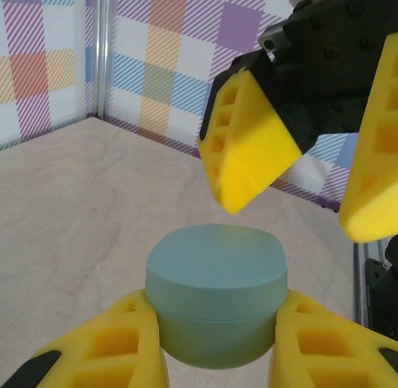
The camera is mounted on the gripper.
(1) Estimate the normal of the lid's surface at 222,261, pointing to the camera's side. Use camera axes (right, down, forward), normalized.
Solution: [0.00, -0.97, -0.25]
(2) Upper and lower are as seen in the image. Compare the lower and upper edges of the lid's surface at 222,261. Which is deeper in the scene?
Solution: The upper edge.
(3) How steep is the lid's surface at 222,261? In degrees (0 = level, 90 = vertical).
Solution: 22°.
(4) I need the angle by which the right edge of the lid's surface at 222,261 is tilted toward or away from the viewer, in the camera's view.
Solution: 3° away from the viewer.
